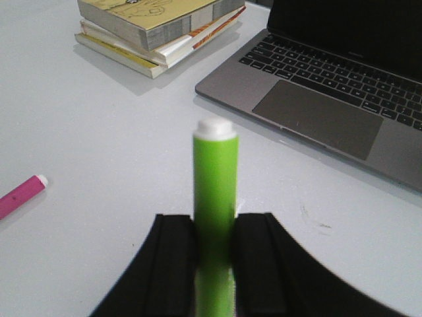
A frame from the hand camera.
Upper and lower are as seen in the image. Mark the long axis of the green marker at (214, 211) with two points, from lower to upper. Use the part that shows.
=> (214, 316) and (214, 117)
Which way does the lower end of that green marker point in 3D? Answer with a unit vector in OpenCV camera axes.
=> (0.01, 0.92, 0.38)
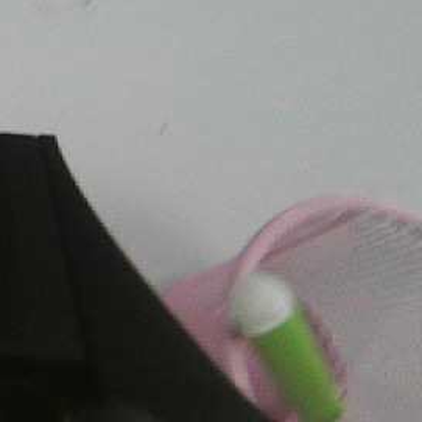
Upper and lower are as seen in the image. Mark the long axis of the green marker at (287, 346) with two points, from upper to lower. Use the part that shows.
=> (247, 276) and (330, 421)
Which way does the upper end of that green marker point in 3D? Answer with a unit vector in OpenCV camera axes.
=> (-0.34, -0.65, -0.68)
